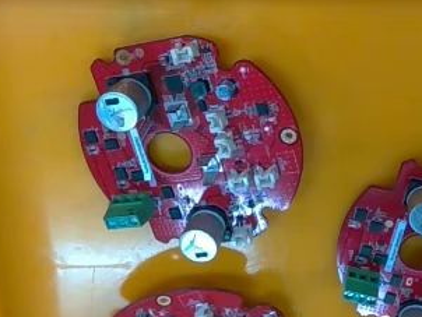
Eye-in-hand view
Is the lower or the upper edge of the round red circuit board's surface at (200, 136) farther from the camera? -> Lower
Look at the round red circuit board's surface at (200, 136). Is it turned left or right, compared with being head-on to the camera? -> Left
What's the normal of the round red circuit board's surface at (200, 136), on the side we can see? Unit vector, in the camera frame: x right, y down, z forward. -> (-0.26, 0.48, -0.84)
